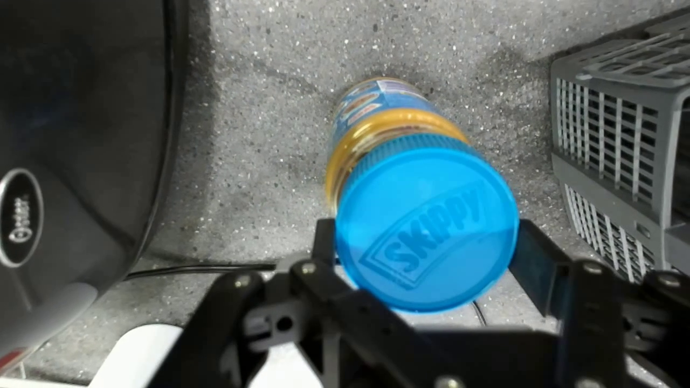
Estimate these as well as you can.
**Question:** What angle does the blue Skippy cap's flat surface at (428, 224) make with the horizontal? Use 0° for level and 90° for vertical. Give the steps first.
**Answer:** Normal (right, down, forward): [0.00, 0.30, -0.95]
Up: [0.03, 0.42, -0.91]
Result: 8°.

